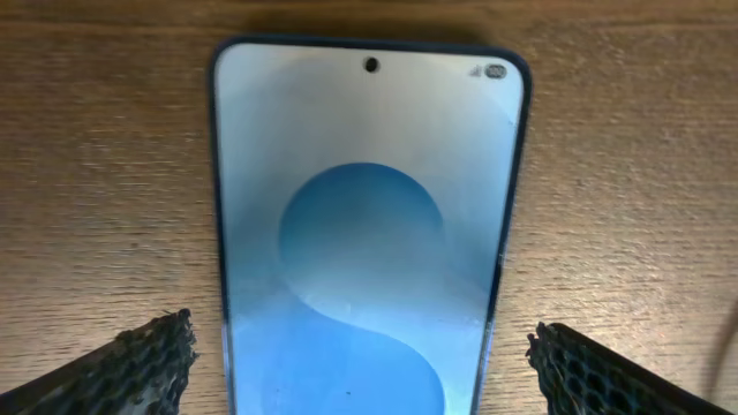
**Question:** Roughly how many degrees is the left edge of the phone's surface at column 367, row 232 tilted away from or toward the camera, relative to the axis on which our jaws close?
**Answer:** Toward by 1°.

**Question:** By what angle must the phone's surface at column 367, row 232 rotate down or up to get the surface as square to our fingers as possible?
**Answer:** Turn it down by 11°.

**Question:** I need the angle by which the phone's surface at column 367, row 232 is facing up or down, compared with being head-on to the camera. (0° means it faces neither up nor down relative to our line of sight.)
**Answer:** Down by 19°.

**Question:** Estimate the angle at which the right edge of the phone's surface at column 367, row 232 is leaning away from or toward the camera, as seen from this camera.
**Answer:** Away by 1°.

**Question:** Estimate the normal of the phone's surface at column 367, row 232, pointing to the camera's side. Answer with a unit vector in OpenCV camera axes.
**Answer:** [0.02, 0.26, -0.97]

